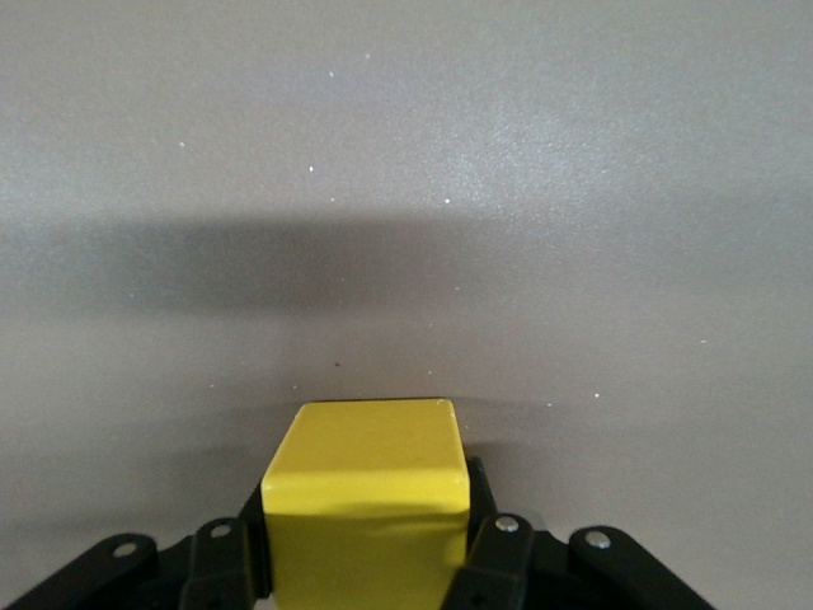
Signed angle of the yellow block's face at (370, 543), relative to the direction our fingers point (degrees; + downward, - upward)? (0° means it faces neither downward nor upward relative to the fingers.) 5
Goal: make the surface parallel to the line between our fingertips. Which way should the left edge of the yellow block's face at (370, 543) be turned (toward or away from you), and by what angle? turn it 1 degree toward me
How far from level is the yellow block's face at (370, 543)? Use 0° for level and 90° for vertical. 2 degrees
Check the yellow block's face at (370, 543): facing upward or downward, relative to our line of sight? down
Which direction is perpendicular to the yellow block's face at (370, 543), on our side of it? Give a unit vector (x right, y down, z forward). x=-0.01, y=0.21, z=-0.98
